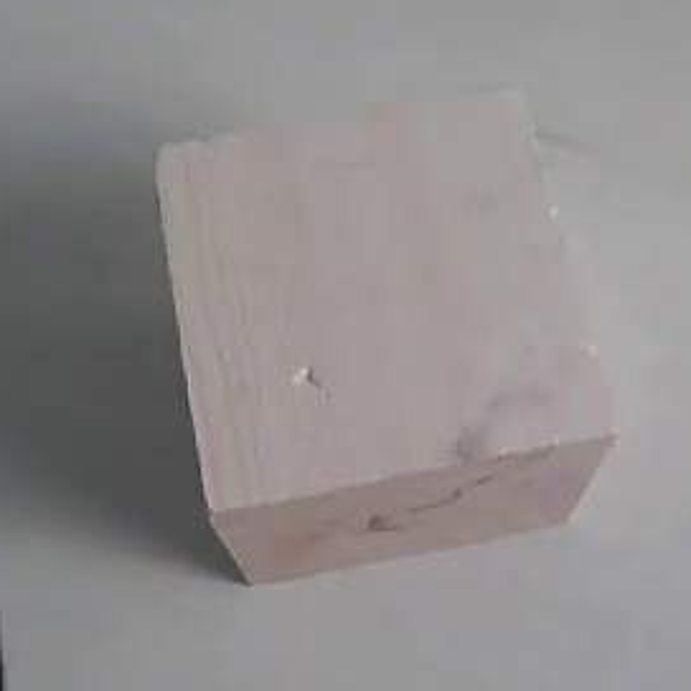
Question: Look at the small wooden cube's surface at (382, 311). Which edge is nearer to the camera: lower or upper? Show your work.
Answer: Normal (right, down, forward): x=-0.06, y=-0.37, z=-0.93
Result: The lower edge

